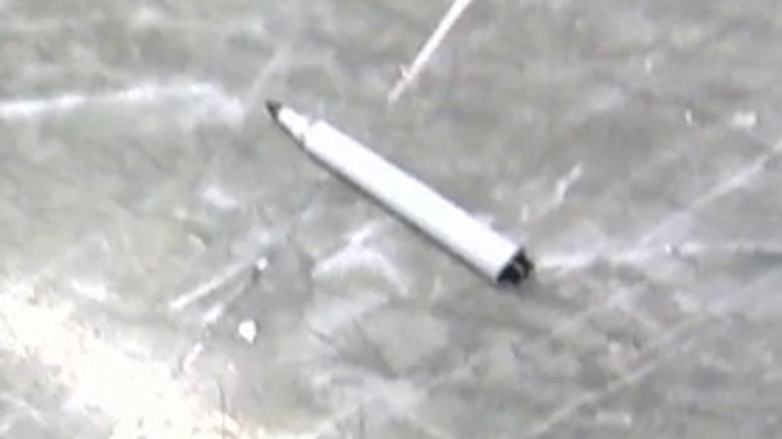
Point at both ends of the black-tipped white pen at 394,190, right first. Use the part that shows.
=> 527,277 and 266,106
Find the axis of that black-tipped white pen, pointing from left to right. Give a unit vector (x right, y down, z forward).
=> [0.77, 0.56, -0.32]
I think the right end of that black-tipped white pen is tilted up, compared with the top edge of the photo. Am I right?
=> no
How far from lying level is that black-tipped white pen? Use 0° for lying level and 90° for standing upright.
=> 2°
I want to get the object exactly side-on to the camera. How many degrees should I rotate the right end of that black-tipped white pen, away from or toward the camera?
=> turn it 20° away from the camera
